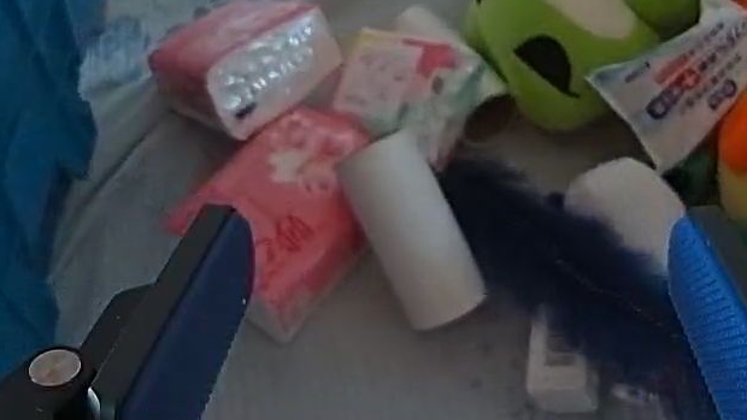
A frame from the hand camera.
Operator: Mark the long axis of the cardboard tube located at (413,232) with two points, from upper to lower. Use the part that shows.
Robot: (374,142) and (452,321)
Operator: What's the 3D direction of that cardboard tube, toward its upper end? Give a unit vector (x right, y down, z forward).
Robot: (-0.39, -0.92, -0.07)
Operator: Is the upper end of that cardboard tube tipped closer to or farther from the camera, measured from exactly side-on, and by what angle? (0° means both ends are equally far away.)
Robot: 7° closer to the camera
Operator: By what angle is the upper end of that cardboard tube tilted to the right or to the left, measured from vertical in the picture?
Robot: 24° to the left
